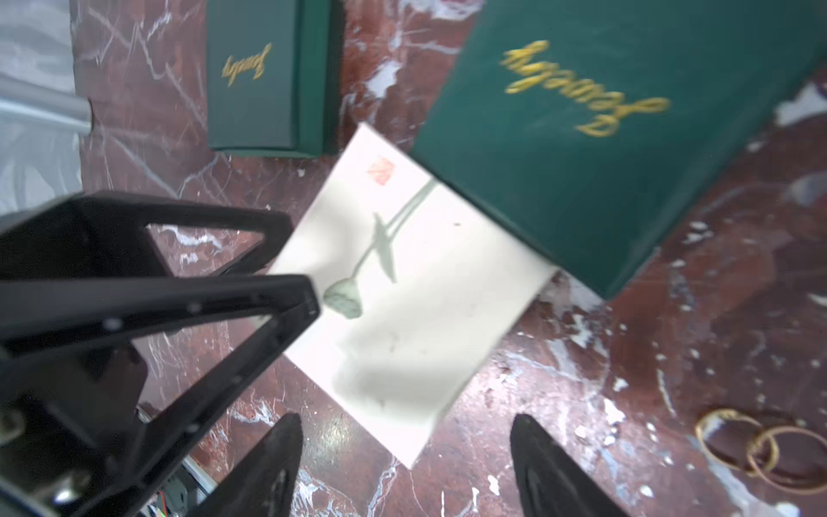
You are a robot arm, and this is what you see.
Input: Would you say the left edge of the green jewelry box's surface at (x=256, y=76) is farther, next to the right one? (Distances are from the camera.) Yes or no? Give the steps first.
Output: Normal (right, down, forward): [-0.48, 0.08, -0.87]
Result: yes
